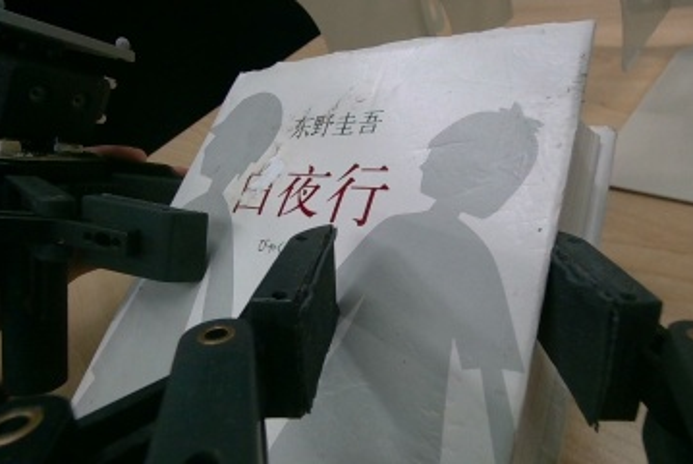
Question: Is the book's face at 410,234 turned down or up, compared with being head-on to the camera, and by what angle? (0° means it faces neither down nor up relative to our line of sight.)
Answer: up by 26°

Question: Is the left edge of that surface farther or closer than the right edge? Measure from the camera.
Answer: farther

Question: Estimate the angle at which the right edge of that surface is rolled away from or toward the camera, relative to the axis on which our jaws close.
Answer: toward by 27°

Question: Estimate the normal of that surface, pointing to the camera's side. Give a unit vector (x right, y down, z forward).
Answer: (-0.54, -0.41, -0.74)

